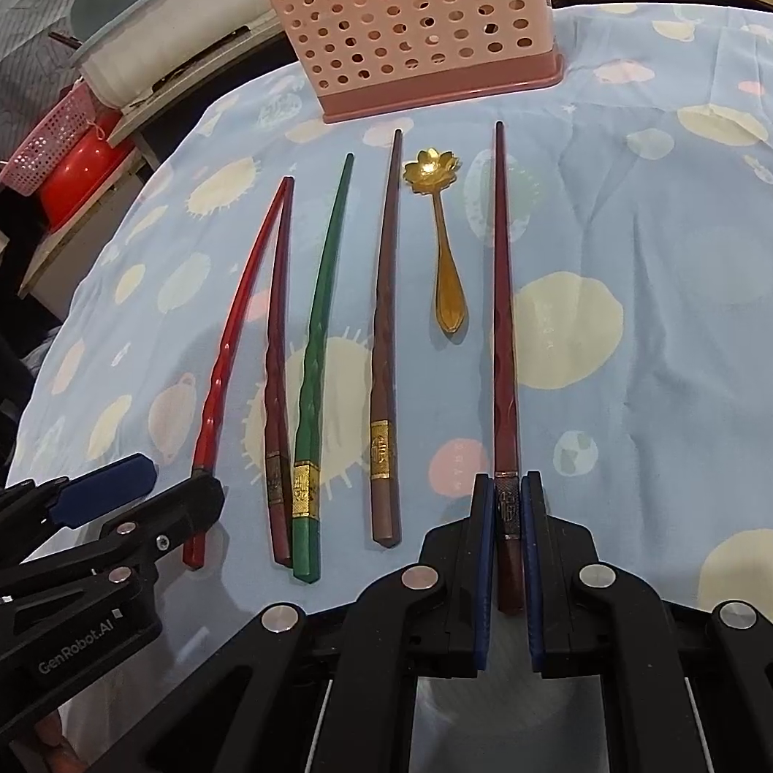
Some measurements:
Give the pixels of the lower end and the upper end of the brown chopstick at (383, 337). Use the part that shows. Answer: (386, 546) and (399, 129)
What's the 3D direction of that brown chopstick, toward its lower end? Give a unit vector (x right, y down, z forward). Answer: x=0.00, y=0.84, z=-0.54
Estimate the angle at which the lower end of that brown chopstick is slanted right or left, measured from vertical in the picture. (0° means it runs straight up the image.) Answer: 2° left.
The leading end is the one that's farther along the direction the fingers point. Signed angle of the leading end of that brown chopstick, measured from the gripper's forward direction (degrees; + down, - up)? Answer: -43
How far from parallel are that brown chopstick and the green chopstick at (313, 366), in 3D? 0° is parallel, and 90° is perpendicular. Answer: 1°.
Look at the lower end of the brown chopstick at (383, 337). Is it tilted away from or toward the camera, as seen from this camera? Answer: Toward.
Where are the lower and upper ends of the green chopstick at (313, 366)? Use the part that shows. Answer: (306, 582) and (351, 153)
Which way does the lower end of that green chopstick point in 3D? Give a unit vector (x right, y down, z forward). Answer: x=0.01, y=0.84, z=-0.54
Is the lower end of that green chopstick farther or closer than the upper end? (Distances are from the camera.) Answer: Closer.
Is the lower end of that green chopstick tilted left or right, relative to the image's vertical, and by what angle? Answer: 6° left.
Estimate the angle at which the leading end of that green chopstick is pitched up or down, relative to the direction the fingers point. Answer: 43° up.
